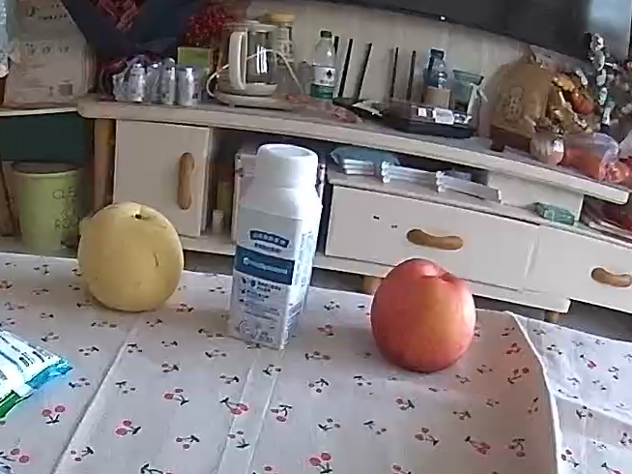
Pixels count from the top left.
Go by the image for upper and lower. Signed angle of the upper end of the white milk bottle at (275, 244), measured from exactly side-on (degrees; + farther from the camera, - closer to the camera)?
-17
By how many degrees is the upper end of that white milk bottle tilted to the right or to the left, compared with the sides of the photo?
6° to the right
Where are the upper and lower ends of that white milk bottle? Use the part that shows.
(284, 143) and (262, 346)
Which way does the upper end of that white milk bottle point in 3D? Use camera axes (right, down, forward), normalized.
x=0.14, y=-0.96, z=-0.26
